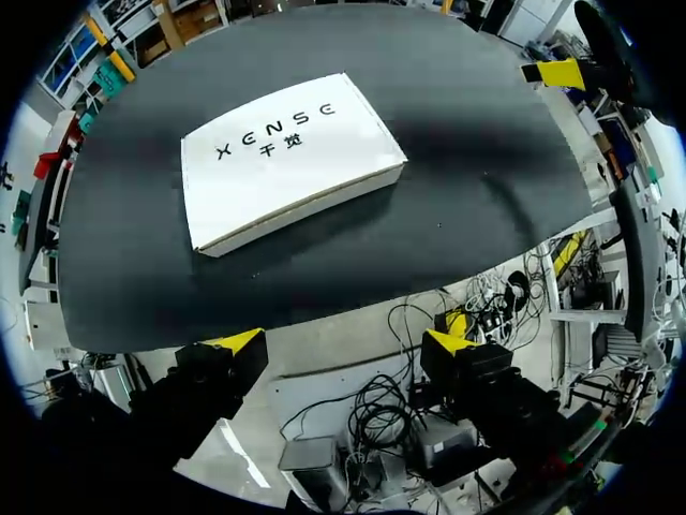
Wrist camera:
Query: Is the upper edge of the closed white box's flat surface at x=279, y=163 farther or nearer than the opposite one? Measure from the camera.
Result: farther
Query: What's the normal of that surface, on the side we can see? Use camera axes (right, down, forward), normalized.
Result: x=0.03, y=-0.13, z=-0.99
